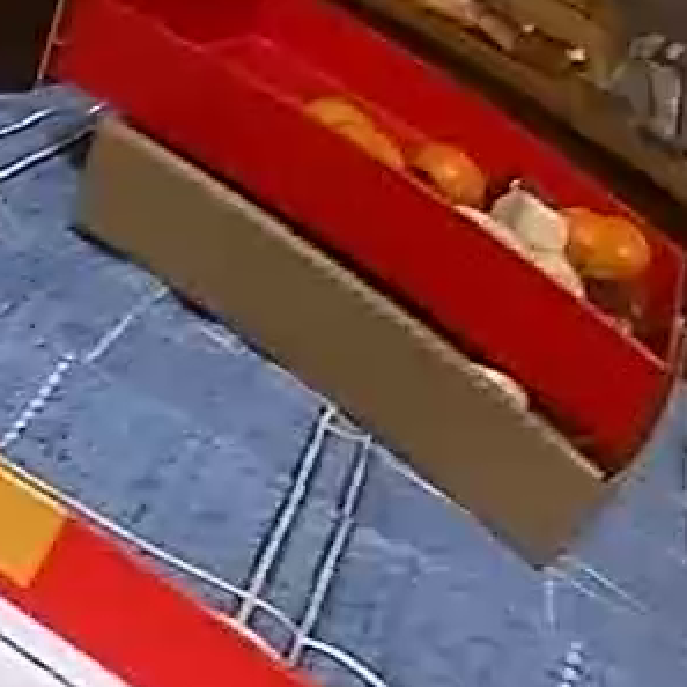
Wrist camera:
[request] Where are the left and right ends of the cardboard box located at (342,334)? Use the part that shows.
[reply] (80,160) and (585,532)
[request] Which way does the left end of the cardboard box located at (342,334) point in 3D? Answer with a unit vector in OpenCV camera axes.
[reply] [-0.82, -0.55, 0.17]
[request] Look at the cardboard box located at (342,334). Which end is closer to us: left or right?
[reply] the right end
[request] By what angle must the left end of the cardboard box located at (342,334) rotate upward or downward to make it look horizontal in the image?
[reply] turn it downward by 36°
